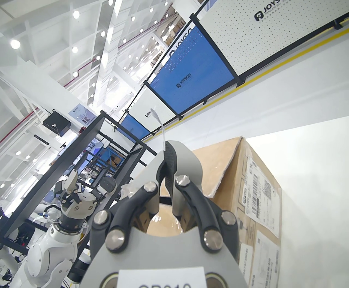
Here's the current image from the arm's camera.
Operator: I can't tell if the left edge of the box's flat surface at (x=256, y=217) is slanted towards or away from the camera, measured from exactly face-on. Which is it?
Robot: Towards the camera.
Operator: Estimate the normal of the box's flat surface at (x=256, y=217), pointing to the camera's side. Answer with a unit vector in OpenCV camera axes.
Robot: [0.60, -0.23, -0.77]
